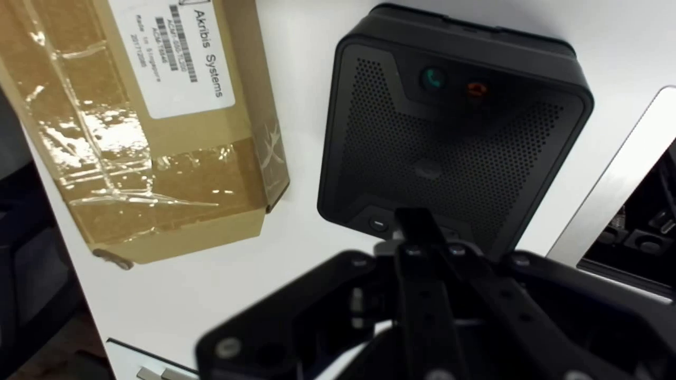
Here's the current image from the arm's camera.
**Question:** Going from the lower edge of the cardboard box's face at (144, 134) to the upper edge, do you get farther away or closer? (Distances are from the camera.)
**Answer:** closer

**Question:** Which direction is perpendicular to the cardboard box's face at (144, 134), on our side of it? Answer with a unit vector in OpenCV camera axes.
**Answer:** x=0.25, y=0.50, z=-0.83

